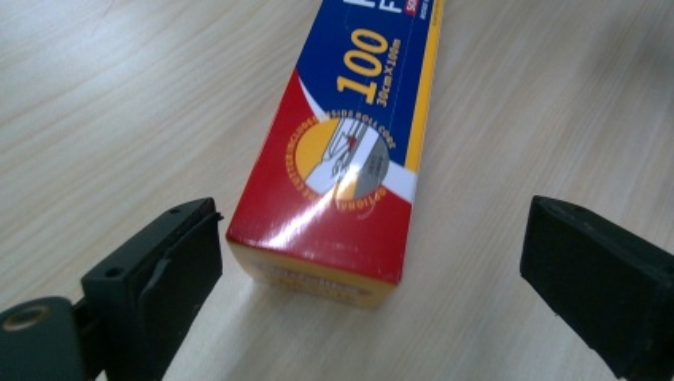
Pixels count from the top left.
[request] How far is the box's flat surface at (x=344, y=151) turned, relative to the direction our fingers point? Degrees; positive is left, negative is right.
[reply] -5
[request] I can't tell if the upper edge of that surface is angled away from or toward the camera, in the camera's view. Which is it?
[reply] Away.
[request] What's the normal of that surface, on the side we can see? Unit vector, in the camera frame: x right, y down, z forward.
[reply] [0.06, -0.40, -0.91]
